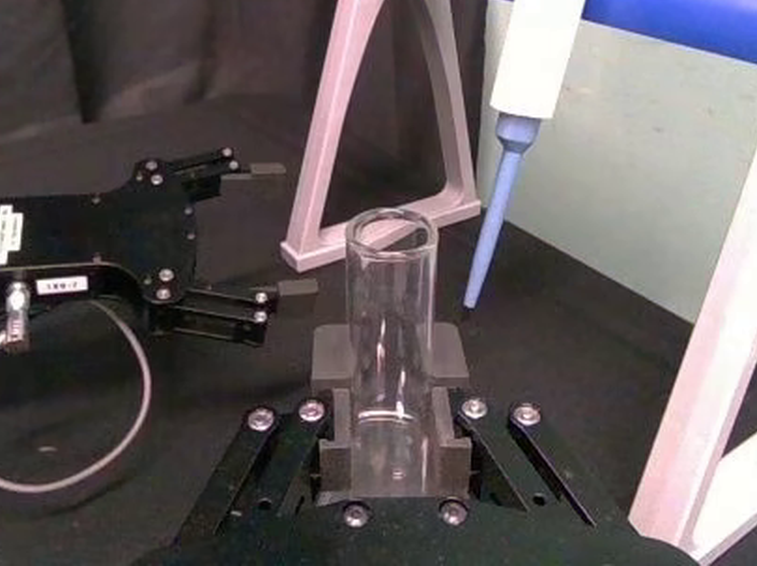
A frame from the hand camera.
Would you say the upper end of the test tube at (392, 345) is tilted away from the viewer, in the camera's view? Nope
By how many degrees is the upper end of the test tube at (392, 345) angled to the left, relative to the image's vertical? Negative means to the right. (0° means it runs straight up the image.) 2
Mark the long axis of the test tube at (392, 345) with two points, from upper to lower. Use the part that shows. (387, 209) and (396, 496)
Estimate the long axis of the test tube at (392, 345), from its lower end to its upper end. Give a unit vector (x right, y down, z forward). (-0.03, -0.91, -0.42)
